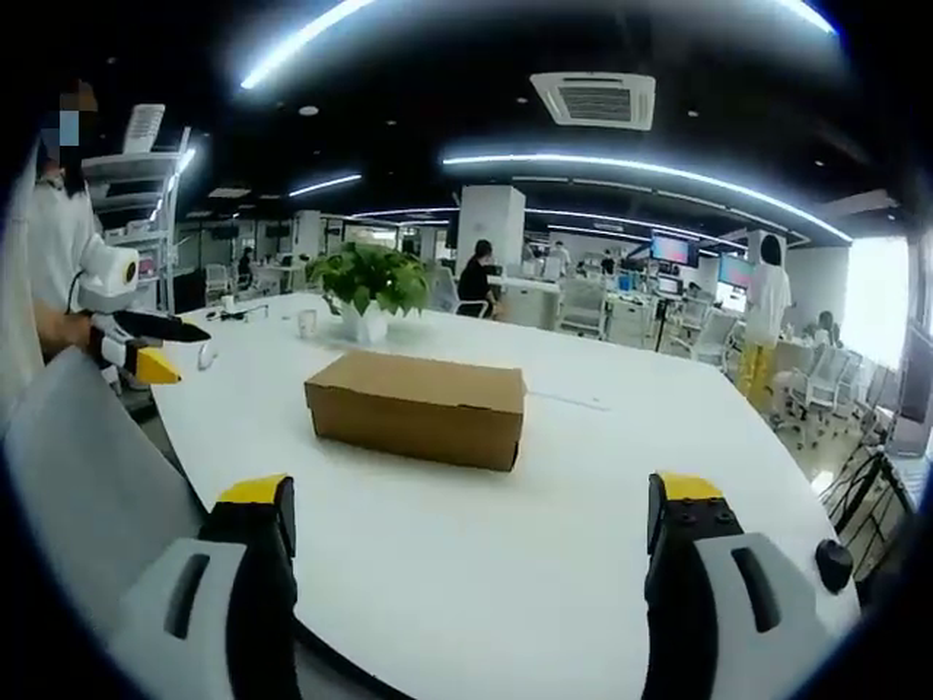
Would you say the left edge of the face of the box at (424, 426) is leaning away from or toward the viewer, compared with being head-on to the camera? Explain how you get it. Normal (right, down, forward): x=-0.14, y=0.32, z=-0.94
Result: Away from the viewer
